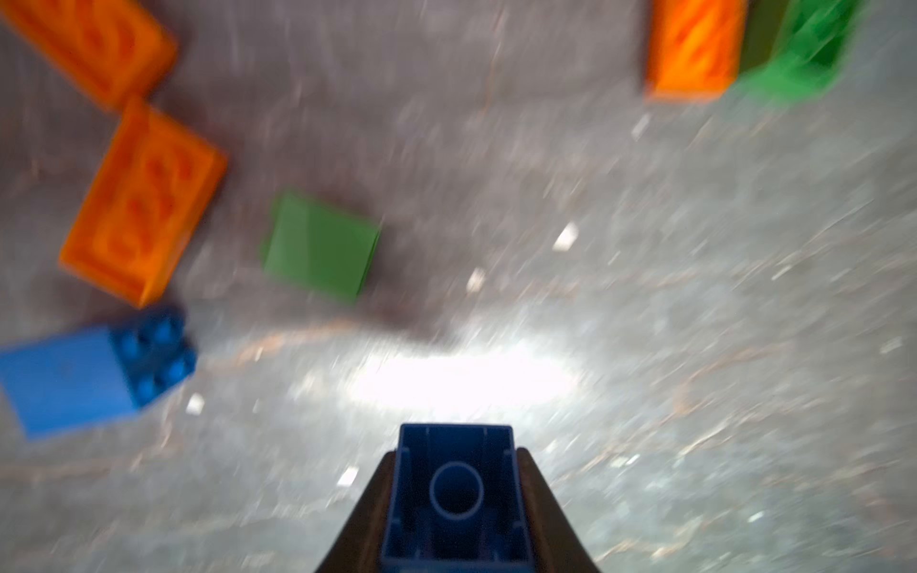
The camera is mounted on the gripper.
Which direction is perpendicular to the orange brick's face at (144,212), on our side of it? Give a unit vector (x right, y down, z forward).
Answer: (0.10, 0.20, -0.98)
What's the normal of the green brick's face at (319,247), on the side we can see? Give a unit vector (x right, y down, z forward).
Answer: (0.11, 0.17, -0.98)
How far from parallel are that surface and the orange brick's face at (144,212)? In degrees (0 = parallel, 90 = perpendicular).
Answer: 1°
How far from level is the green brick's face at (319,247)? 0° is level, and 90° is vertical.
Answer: 1°
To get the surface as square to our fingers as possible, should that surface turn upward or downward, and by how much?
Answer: turn it 17° down
